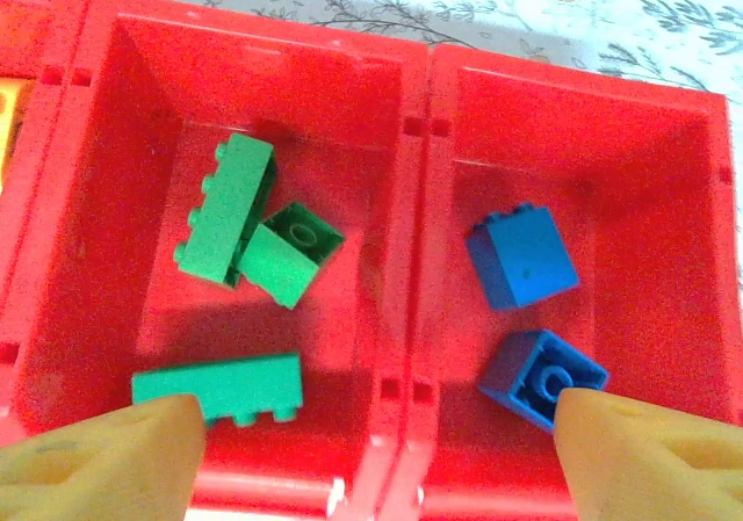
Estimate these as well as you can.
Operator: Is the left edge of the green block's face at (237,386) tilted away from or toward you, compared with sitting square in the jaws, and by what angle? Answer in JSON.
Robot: {"direction": "toward", "degrees": 7}
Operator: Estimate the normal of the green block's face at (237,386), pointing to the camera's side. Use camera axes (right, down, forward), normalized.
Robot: [0.11, -0.17, -0.98]
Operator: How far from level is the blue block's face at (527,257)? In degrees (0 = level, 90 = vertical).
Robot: 2 deg
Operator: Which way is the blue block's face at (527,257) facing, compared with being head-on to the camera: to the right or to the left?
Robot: Right
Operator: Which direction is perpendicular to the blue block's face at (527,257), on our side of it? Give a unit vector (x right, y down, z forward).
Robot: [0.08, -0.18, -0.98]
